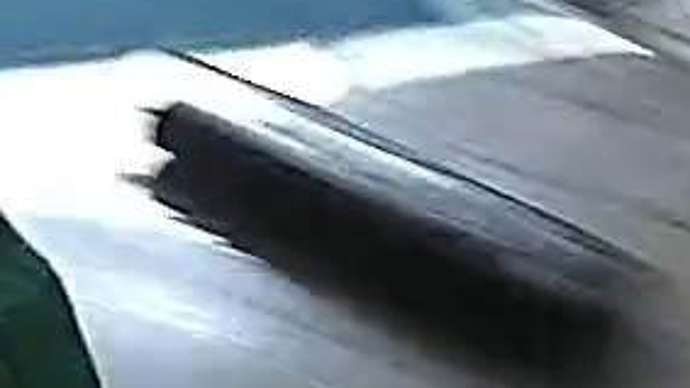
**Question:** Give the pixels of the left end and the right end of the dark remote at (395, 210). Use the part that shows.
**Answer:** (156, 113) and (633, 309)

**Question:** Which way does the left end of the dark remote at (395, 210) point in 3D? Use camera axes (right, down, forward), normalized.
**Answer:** (-0.79, -0.32, 0.52)

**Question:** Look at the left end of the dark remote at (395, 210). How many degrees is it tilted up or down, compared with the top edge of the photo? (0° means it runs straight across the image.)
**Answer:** up by 22 degrees

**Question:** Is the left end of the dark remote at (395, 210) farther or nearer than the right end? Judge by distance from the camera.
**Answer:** farther

